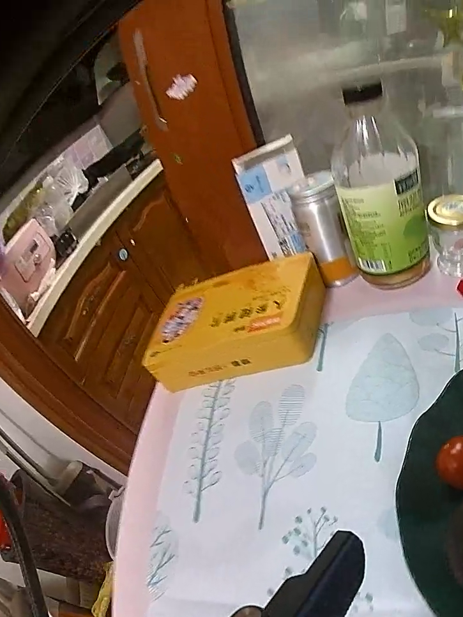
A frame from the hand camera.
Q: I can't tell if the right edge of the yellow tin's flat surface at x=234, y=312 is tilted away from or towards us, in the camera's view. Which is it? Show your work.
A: Normal (right, down, forward): [-0.49, -0.69, -0.54]
Result: Towards us
